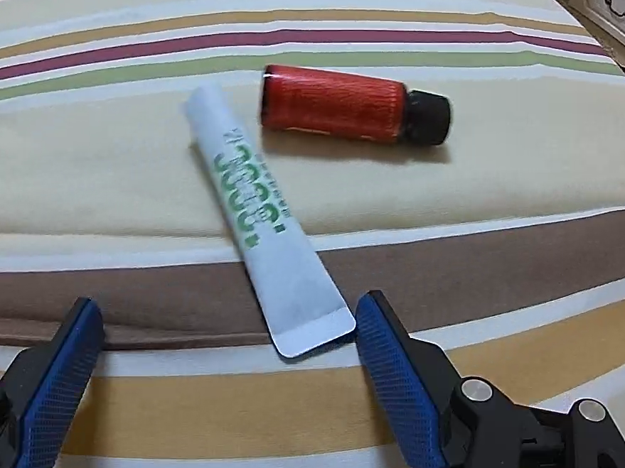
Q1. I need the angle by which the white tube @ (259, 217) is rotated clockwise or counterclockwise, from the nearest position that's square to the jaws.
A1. counterclockwise by 29 degrees

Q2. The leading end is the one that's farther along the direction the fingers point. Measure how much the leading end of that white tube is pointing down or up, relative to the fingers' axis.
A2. up by 44 degrees

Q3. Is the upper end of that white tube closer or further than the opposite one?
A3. further

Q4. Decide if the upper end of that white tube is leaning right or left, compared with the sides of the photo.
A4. left

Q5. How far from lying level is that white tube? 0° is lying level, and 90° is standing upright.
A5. 6 degrees

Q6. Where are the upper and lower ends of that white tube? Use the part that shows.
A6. (197, 89) and (320, 346)

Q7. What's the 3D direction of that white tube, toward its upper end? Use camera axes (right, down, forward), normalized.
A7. (-0.44, -0.84, 0.32)

